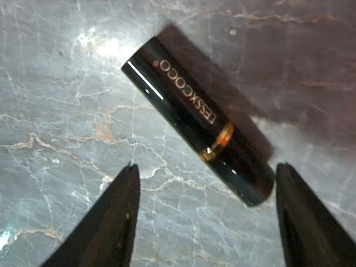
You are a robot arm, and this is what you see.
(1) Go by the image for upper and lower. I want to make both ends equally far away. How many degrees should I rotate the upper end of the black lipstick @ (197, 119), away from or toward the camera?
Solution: Turn it 16 degrees away from the camera.
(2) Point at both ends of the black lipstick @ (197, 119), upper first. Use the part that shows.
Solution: (136, 52) and (267, 197)
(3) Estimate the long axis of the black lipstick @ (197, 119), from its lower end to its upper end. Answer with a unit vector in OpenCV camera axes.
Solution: x=-0.70, y=-0.68, z=-0.23
